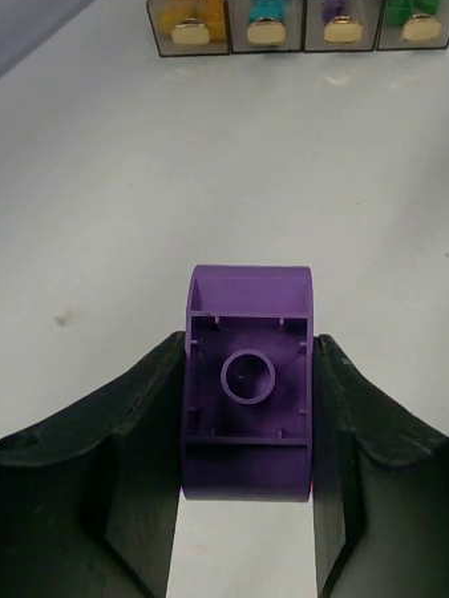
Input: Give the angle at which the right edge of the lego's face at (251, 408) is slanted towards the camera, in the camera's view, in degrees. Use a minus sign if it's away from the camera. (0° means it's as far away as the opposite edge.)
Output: 3
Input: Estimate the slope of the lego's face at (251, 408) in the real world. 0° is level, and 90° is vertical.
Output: 13 degrees
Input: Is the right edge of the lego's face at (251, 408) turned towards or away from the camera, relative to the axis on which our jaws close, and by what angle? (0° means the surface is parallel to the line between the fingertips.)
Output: 1 degree towards
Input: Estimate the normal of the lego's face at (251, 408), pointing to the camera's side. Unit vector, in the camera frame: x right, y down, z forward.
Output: x=-0.10, y=-0.23, z=-0.97
